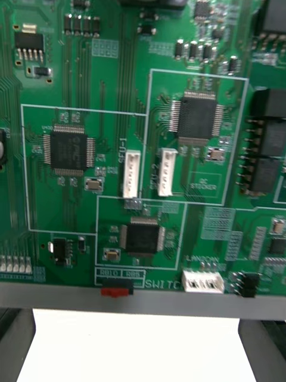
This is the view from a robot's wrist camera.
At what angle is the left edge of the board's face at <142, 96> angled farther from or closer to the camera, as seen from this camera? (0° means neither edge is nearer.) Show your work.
Normal (right, down, forward): (0.03, 0.30, -0.95)
Result: 2 deg closer to the camera.

